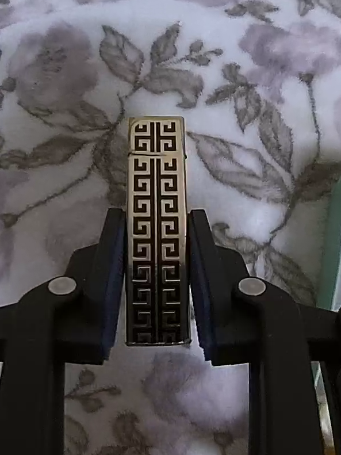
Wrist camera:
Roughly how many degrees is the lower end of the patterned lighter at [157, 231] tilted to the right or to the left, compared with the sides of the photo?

0°.

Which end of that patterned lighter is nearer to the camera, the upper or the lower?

The lower end.

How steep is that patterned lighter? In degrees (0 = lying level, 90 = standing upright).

3°.

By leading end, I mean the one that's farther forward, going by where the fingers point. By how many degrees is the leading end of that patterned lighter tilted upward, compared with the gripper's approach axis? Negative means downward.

42

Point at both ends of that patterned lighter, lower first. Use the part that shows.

[157, 345] and [157, 116]

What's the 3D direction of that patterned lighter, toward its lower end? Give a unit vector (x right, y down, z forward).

(0.02, 0.96, -0.29)

